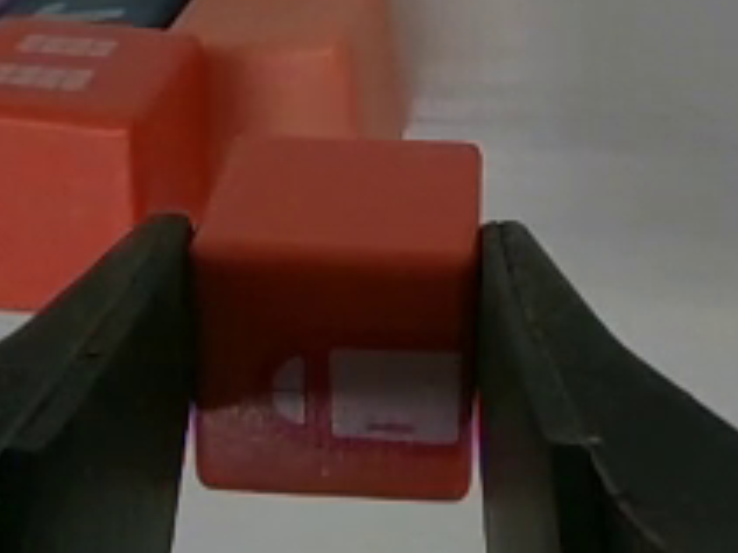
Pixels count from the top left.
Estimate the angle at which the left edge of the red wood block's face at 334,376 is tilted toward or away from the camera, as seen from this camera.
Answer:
8° away.
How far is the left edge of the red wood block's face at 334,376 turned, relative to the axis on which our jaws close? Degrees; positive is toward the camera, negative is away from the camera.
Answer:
-4
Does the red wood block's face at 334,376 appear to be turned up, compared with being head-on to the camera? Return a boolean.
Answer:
False
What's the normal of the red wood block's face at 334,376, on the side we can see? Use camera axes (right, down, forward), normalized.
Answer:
x=-0.10, y=0.49, z=-0.87
